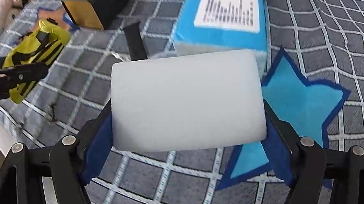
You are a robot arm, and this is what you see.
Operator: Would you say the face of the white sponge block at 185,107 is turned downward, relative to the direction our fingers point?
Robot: no
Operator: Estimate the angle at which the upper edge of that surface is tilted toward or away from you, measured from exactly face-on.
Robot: 5 deg away from me
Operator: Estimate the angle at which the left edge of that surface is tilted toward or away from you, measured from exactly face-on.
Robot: 4 deg away from me
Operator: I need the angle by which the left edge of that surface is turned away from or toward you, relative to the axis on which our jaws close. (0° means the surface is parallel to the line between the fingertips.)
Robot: 4 deg away from me
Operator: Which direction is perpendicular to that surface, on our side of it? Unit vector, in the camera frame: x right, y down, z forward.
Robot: [-0.10, -0.12, -0.99]
